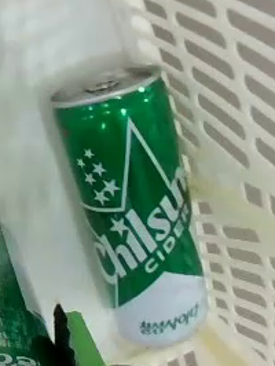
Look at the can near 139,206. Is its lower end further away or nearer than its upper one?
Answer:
Further away
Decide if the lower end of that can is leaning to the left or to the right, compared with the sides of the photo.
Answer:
Right
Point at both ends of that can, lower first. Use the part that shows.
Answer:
165,344 and 103,70
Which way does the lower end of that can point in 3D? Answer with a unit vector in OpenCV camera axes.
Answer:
[0.22, 0.91, 0.35]
